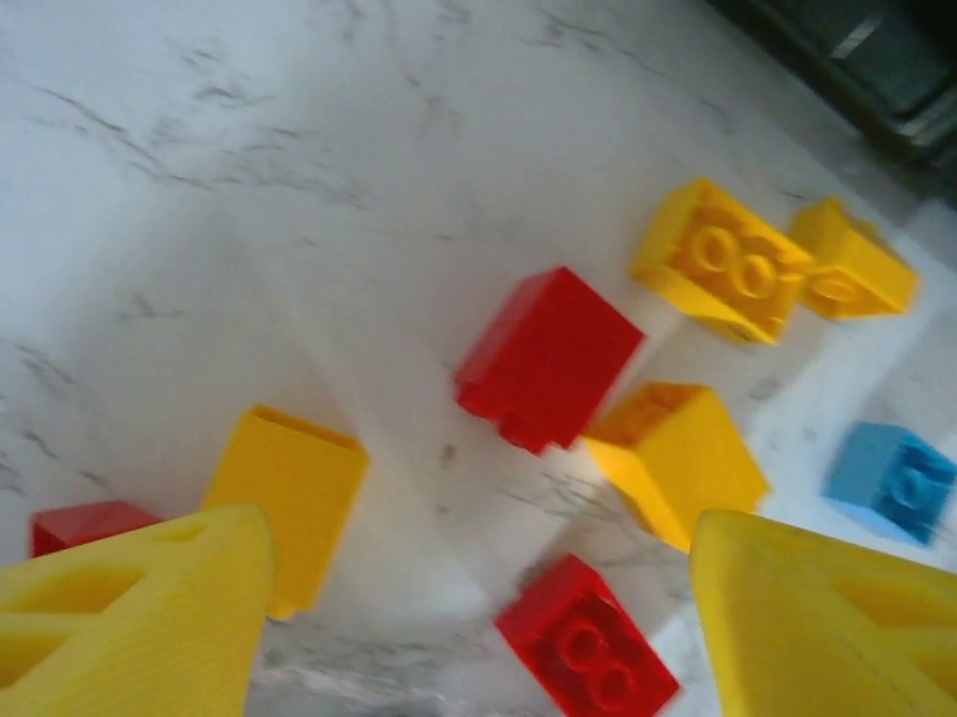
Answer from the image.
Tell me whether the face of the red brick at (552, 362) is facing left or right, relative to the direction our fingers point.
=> right
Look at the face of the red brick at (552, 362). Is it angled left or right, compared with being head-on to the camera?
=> right
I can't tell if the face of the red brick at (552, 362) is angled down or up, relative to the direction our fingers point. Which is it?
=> up
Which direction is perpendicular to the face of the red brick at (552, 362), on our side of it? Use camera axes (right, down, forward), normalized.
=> x=0.25, y=0.00, z=-0.97
